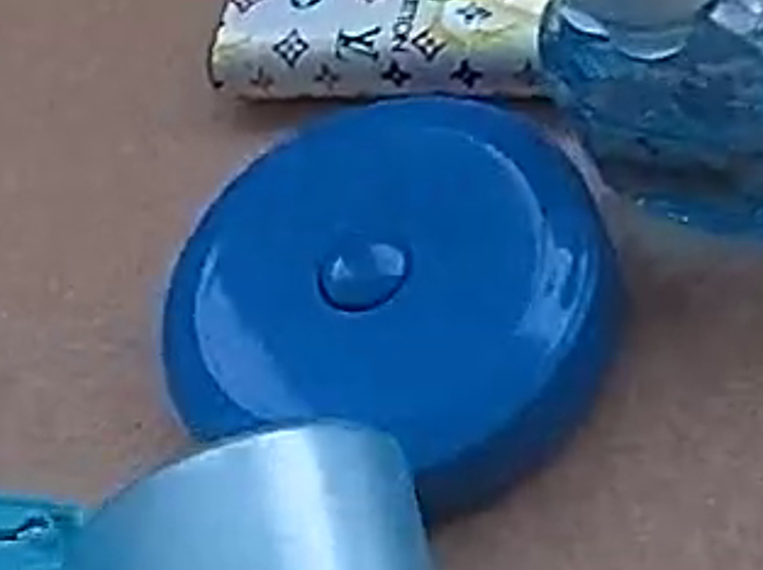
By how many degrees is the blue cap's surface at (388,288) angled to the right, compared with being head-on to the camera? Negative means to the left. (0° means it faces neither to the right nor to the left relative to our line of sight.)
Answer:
-23
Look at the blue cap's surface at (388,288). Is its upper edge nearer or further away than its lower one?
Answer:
further away
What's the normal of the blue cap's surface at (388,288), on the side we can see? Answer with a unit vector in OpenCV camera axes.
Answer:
[-0.34, -0.50, -0.79]
